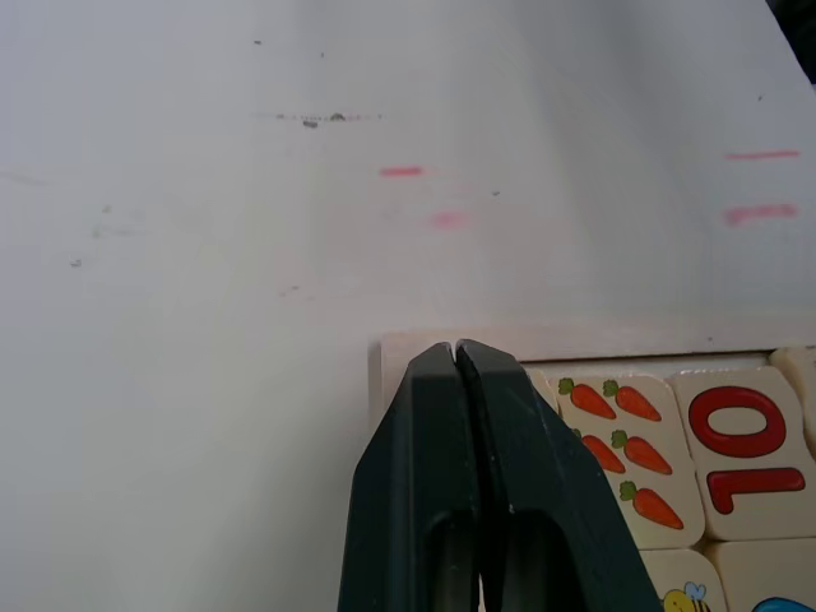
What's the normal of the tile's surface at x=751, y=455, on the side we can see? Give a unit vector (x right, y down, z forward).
x=0.02, y=-0.42, z=-0.91
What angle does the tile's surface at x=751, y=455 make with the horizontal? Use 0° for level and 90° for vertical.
1 degree
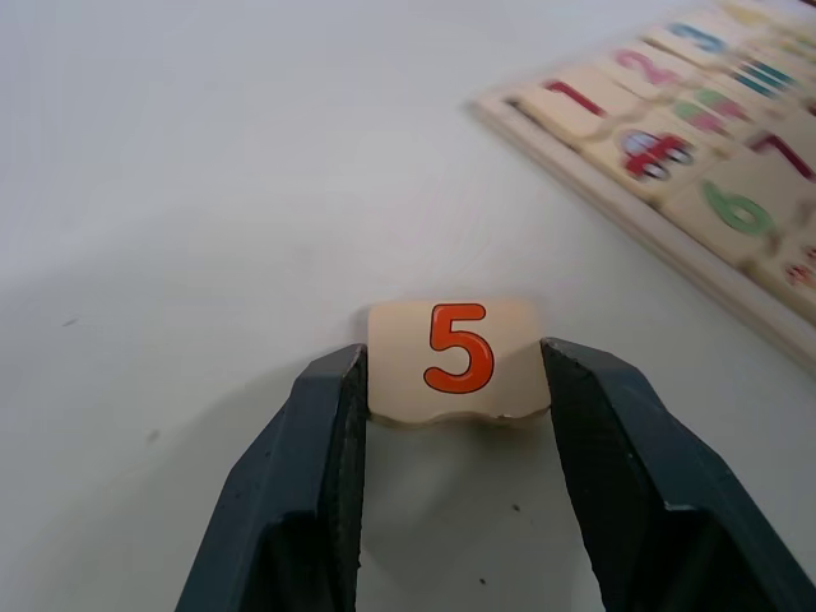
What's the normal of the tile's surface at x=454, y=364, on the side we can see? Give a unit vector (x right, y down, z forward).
x=0.04, y=-0.59, z=-0.81
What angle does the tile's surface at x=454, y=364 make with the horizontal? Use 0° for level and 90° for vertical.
3 degrees
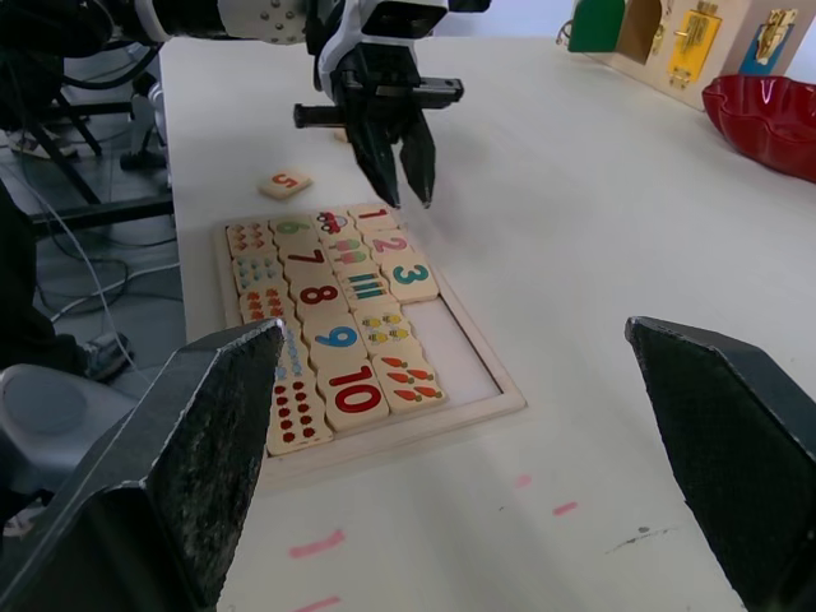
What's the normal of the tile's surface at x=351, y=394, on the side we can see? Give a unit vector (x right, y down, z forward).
x=0.07, y=-0.75, z=-0.66
